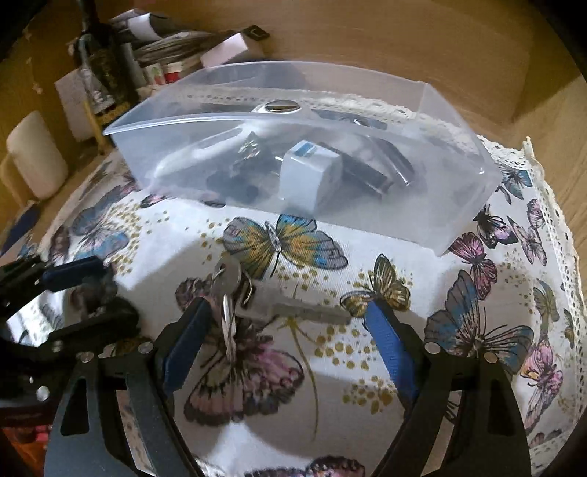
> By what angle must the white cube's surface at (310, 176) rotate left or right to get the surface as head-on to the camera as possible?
Turn it right by 15 deg.
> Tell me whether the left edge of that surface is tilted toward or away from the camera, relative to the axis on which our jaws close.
Away.
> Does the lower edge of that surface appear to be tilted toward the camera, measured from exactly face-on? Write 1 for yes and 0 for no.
0
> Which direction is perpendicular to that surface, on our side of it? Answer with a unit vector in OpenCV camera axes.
x=-0.25, y=0.83, z=-0.51
